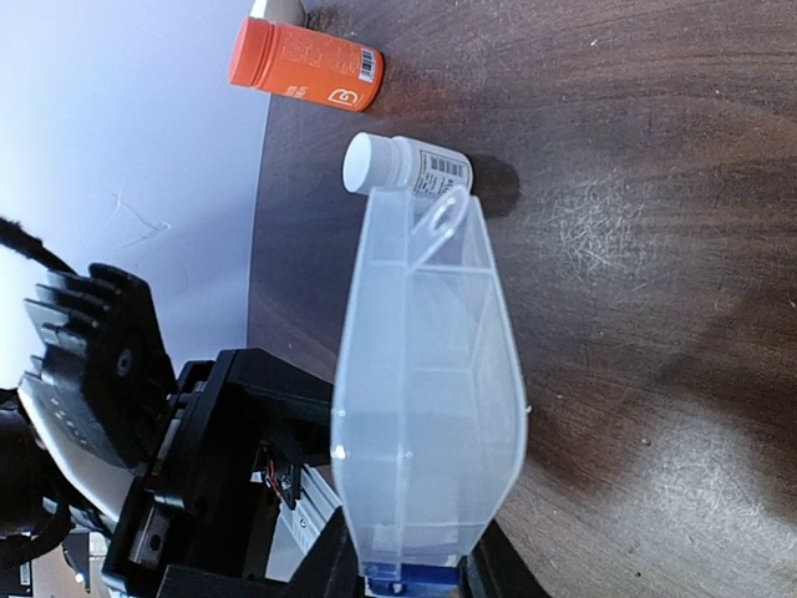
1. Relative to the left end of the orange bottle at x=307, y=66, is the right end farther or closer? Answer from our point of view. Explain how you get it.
Ends: right x=379, y=88; left x=234, y=49
Axis, left to right (right, down, forward): x=0.83, y=0.04, z=0.55
Result: Farther.
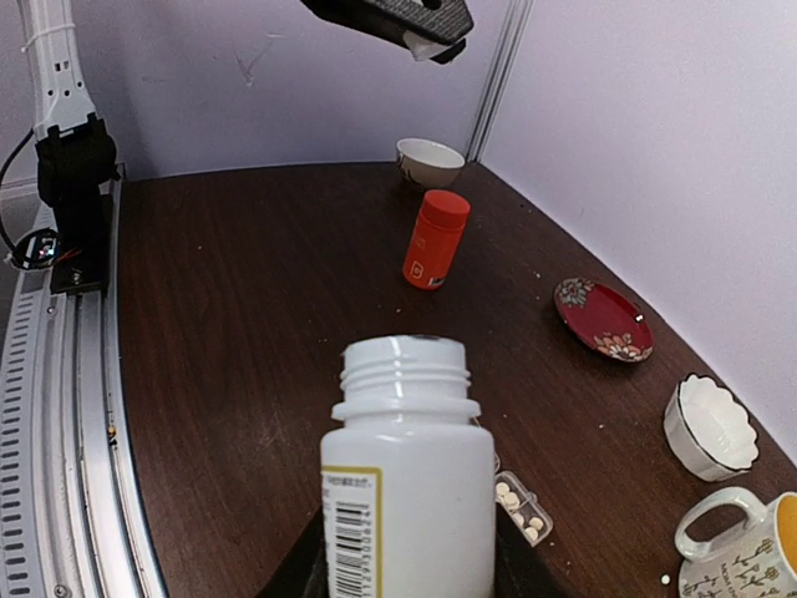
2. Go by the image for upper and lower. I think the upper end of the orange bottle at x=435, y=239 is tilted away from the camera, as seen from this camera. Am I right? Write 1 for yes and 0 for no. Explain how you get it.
Ends: upper x=451, y=192; lower x=418, y=287
Axis, lower to upper (right, down, forward): x=0.24, y=-0.77, z=-0.60
Result: 0
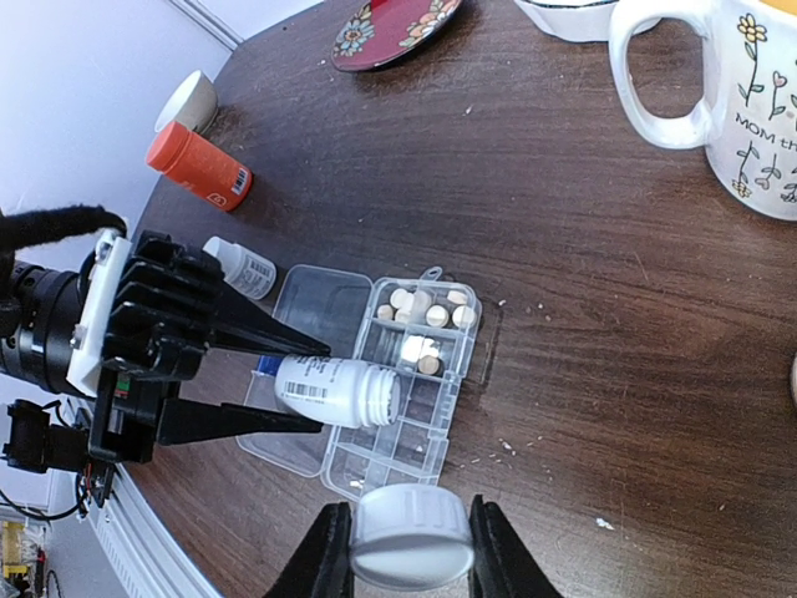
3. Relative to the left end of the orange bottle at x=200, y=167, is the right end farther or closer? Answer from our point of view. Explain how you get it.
Ends: right x=244, y=198; left x=156, y=137
Axis, left to right (right, down, forward): x=0.51, y=0.36, z=0.78
Result: Farther.
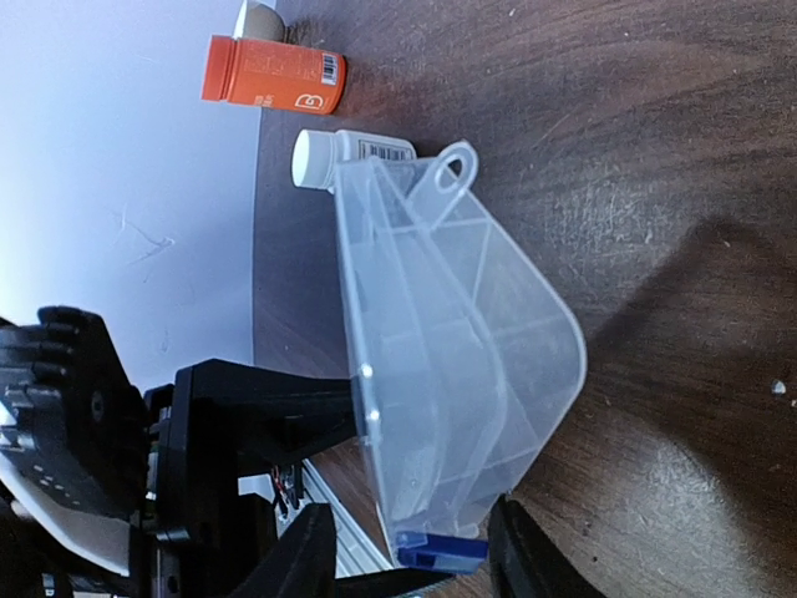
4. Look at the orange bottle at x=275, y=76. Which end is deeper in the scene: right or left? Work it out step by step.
Ends: left x=206, y=68; right x=343, y=86
Axis, right to left (right, down, forward): x=-0.88, y=0.02, z=-0.48
Result: The right end.
